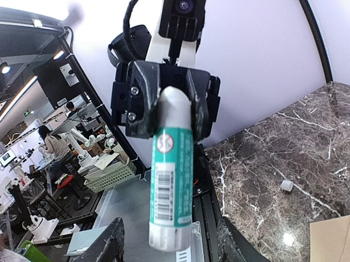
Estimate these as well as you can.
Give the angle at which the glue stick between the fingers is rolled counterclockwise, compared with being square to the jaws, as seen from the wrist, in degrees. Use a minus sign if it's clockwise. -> -3
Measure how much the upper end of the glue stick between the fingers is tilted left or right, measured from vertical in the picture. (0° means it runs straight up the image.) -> 2° right
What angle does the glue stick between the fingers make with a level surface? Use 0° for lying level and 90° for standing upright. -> 45°
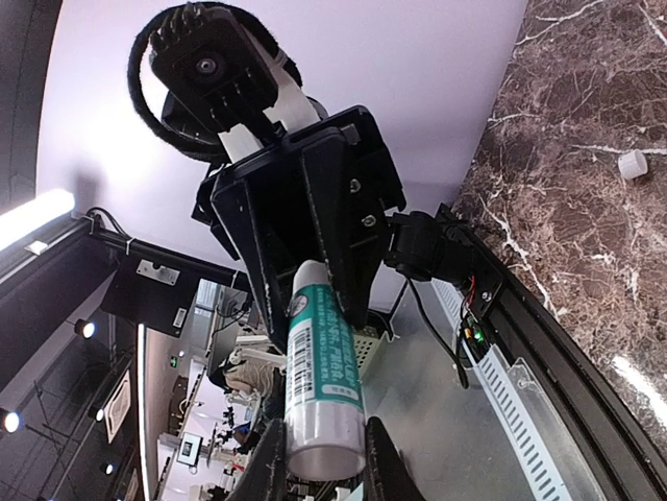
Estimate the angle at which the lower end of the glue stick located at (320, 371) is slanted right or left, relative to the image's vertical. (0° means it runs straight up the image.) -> 5° right
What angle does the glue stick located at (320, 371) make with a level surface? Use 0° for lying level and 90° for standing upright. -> 7°
